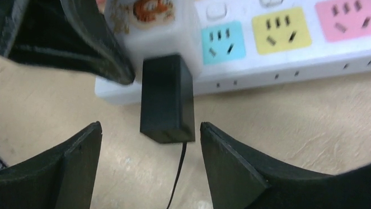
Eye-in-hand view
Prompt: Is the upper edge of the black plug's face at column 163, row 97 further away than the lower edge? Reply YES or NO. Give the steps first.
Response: Normal (right, down, forward): [-0.23, -0.34, -0.91]
Result: YES

